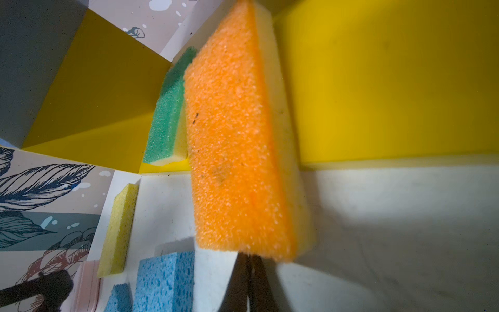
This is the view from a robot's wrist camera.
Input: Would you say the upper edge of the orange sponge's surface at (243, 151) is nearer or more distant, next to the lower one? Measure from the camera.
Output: More distant
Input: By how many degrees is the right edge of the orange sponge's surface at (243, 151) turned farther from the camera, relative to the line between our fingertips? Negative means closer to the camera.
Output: -45
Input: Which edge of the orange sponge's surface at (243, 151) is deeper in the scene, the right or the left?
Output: The left edge
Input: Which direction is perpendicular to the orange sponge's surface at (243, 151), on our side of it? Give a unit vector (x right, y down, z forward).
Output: x=-0.70, y=-0.09, z=-0.71
